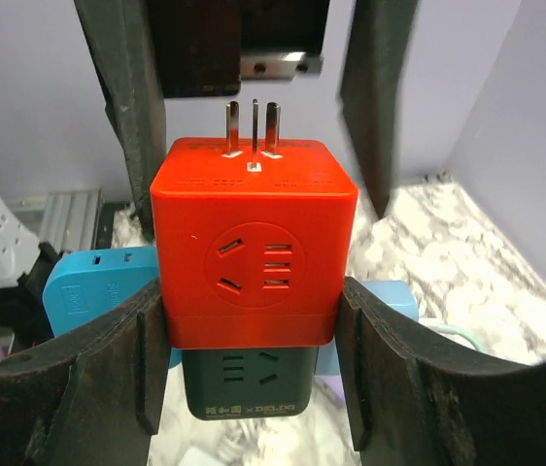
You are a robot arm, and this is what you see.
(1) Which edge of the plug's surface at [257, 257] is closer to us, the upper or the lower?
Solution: upper
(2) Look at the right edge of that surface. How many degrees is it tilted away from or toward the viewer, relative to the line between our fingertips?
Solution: 4° away
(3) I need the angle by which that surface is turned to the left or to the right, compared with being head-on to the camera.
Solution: 3° right
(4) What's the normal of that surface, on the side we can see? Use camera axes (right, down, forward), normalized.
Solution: (0.09, 0.47, -0.88)
